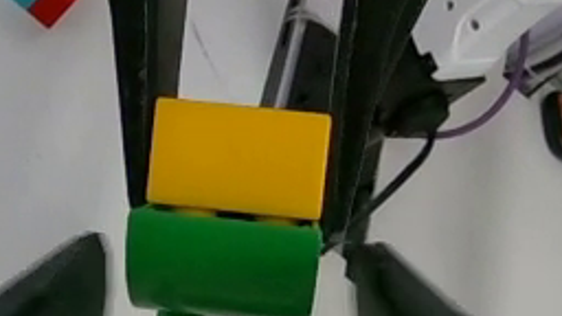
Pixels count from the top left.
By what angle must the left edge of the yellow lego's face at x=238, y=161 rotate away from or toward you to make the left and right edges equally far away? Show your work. Normal (right, down, forward): x=-0.02, y=0.04, z=-1.00
Result: Turn it toward me by 4°
